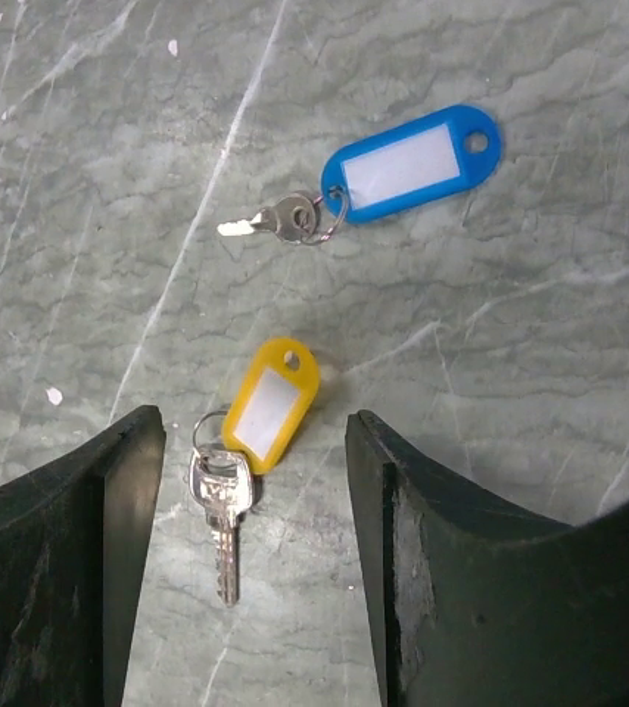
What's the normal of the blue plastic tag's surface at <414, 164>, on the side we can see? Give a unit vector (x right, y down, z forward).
(-0.30, 0.08, -0.95)
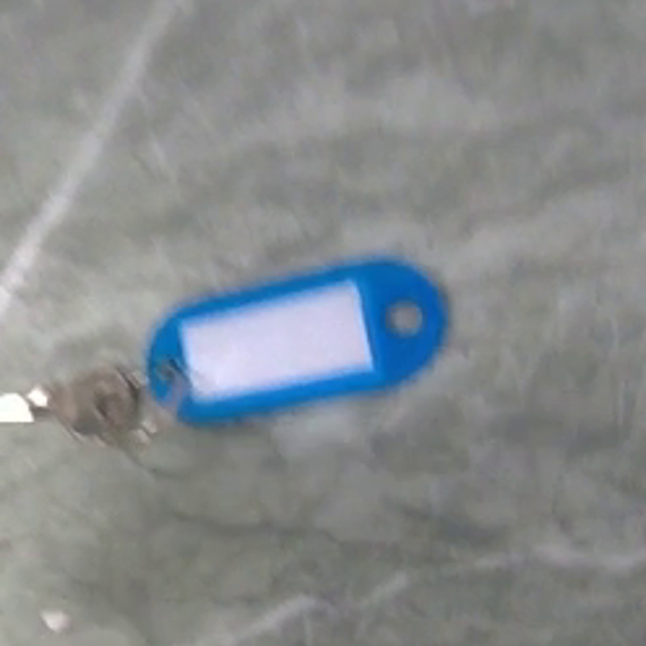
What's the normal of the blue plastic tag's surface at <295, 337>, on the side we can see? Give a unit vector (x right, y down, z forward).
(-0.15, -0.26, -0.95)
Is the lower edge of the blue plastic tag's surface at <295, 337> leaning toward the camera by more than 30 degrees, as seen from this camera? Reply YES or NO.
NO
